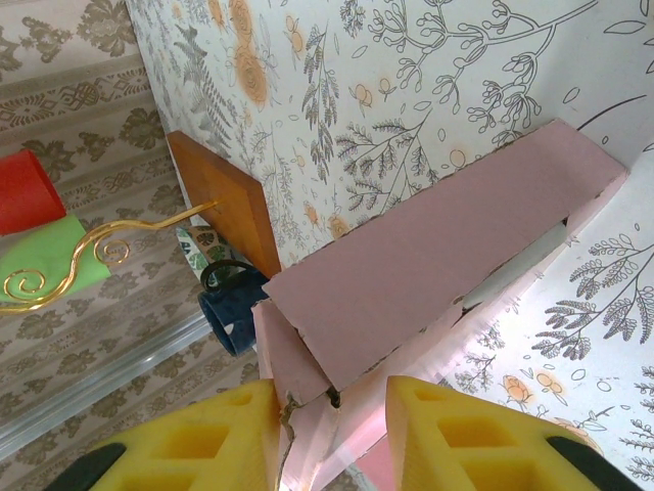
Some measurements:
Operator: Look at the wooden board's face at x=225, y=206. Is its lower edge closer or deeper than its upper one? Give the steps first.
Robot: Normal (right, down, forward): (-0.77, 0.46, -0.45)
Result: Deeper.
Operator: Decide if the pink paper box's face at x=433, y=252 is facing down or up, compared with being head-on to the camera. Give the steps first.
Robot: Normal (right, down, forward): (0.12, -0.56, -0.82)
Result: Up.
